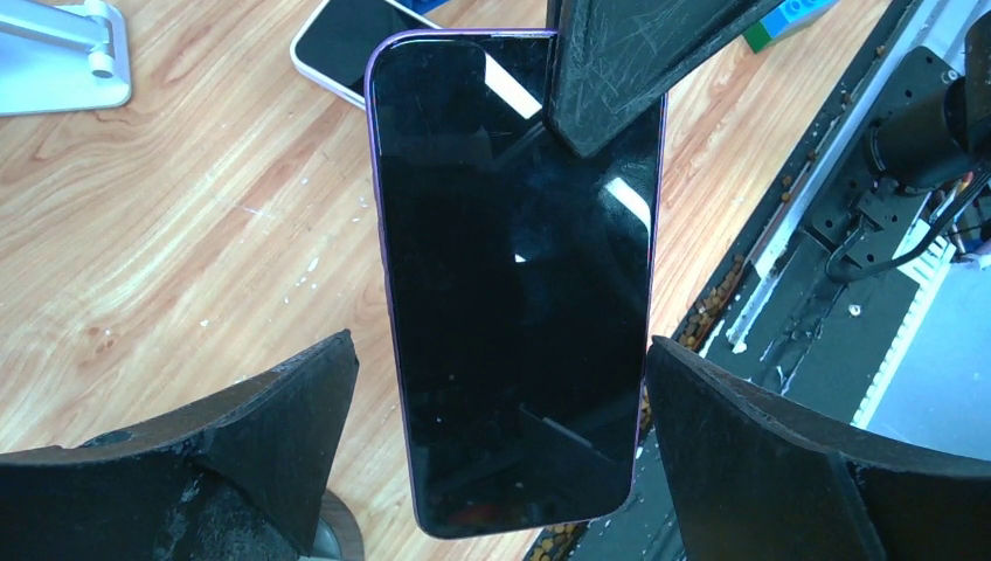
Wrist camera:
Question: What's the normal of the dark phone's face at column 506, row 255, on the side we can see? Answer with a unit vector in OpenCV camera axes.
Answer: x=0.09, y=0.31, z=-0.95

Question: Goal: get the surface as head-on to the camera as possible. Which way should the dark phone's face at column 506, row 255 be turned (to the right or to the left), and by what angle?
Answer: Turn it 7 degrees left

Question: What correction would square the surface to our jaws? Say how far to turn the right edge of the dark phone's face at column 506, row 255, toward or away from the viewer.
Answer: Turn it 6 degrees toward the viewer

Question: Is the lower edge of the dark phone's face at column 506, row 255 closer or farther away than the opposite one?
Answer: Farther away

